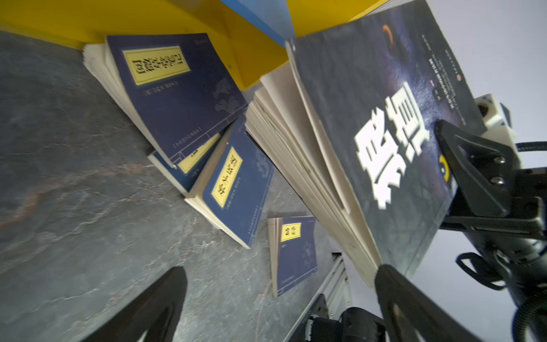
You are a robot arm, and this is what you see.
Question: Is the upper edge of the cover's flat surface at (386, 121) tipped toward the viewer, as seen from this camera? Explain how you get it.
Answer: Normal (right, down, forward): [0.49, -0.14, -0.86]
Result: no

